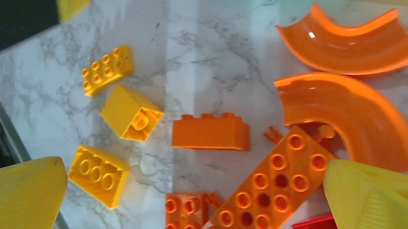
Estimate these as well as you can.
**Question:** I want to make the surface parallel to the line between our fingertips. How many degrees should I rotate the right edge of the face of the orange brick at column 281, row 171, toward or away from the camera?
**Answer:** turn it away from the camera by 29 degrees

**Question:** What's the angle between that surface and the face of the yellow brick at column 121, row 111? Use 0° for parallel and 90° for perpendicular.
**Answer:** 1 degree

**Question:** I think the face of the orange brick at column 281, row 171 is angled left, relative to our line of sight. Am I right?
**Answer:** yes

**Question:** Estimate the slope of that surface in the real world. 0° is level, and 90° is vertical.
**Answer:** 1 degree

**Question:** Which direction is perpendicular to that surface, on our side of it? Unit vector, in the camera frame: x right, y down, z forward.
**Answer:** (-0.46, -0.15, -0.88)

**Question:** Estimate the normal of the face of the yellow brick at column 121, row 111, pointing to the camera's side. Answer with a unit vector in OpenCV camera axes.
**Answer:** (-0.44, -0.16, -0.88)

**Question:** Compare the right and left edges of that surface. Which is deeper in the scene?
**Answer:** the left edge

